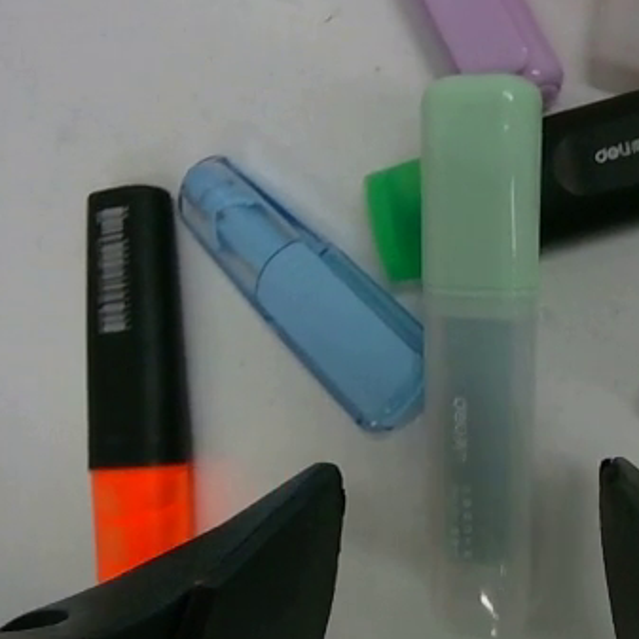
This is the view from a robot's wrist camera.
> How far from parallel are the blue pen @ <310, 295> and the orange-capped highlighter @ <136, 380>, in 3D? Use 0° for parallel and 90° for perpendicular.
40°
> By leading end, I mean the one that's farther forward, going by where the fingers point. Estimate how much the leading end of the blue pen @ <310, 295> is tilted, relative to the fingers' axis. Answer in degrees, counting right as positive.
-45
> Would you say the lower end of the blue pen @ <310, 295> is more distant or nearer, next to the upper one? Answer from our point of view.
nearer
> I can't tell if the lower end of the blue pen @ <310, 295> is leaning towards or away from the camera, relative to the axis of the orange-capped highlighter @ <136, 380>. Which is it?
towards
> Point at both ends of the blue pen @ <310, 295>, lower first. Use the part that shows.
<420, 410> and <189, 169>
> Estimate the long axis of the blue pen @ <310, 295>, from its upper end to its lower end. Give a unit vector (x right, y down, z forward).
x=0.62, y=0.66, z=-0.43
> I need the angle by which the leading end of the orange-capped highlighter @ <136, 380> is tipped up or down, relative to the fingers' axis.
up by 37°
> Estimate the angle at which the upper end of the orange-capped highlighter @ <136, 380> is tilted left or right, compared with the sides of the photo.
left by 4°
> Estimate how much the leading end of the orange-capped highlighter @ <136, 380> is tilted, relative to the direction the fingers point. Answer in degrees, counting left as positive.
6
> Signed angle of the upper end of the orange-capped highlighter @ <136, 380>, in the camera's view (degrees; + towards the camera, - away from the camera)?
-6
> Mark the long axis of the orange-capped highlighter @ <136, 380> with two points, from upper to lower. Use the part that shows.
<123, 185> and <150, 573>
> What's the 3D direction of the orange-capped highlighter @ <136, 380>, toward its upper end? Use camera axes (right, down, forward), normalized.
x=-0.07, y=-0.98, z=0.16
